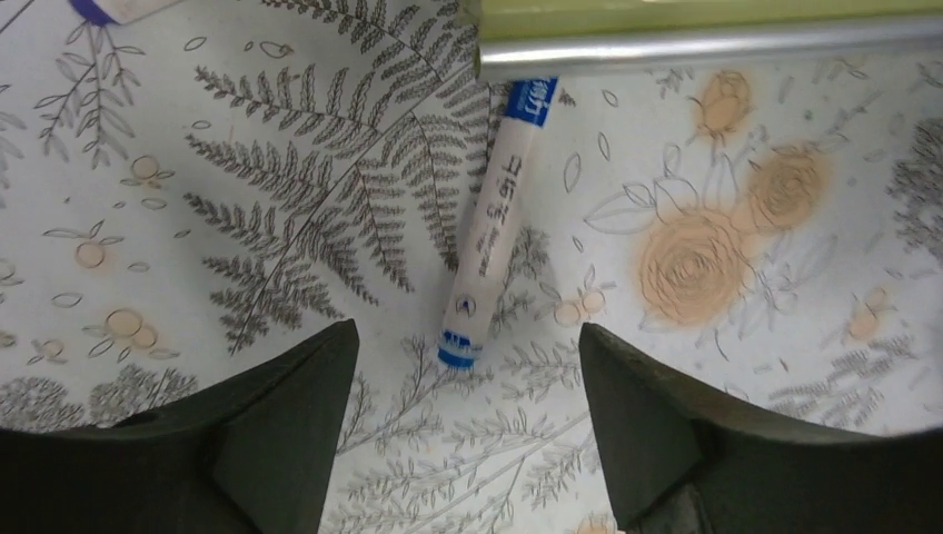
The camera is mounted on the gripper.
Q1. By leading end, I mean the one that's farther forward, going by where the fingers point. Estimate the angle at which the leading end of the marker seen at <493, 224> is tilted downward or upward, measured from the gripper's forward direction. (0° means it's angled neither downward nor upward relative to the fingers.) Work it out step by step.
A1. Ends: upper <531, 72>; lower <457, 367>
Axis, lower to upper (right, down, forward): x=0.23, y=-0.94, z=-0.25
Fingers: x=0.00, y=-0.76, z=0.65
Result: Up by 55°

